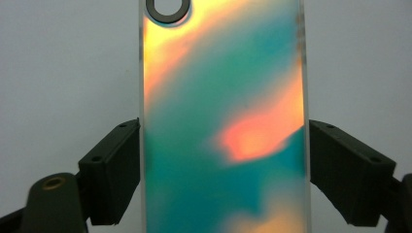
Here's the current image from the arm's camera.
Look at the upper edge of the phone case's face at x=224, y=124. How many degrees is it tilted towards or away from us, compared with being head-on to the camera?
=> Towards by 4 degrees.
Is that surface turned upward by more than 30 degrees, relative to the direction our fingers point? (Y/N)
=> N
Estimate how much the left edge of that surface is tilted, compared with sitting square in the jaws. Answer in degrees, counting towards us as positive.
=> 3
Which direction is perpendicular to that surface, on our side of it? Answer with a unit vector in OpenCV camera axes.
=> [0.05, 0.02, -1.00]
